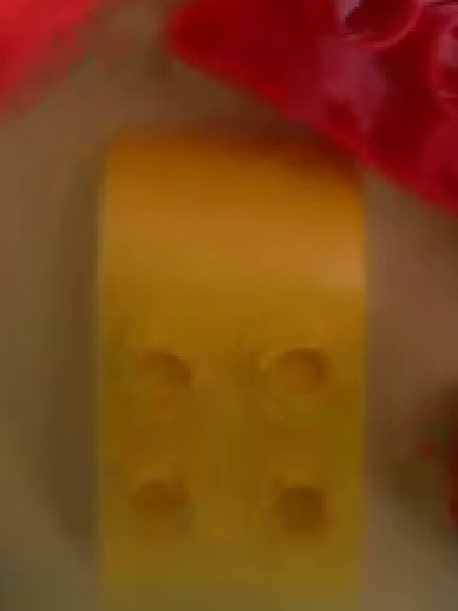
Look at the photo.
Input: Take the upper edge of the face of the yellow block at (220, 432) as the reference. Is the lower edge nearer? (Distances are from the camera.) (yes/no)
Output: no
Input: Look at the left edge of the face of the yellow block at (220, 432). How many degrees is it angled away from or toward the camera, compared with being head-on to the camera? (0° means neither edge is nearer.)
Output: away by 1 deg
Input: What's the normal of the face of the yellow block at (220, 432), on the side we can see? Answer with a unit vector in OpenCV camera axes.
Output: [0.00, 0.36, -0.93]
